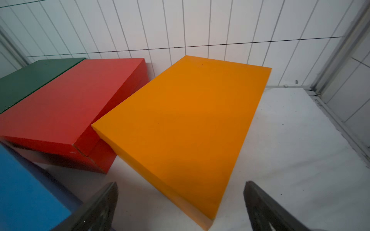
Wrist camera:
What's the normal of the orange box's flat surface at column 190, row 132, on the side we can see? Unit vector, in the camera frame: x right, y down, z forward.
x=-0.08, y=-0.72, z=-0.69
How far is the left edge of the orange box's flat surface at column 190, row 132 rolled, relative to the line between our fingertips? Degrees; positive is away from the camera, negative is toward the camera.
6
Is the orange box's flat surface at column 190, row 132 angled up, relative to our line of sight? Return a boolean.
True
